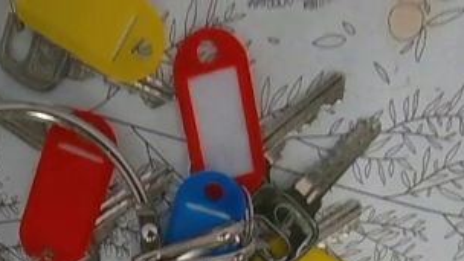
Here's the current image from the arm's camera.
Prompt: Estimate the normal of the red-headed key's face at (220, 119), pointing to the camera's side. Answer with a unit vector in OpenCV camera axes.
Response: (0.06, 0.00, -1.00)

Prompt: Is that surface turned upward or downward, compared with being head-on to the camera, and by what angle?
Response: 1 degree upward

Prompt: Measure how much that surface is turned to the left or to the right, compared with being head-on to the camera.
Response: 2 degrees to the right

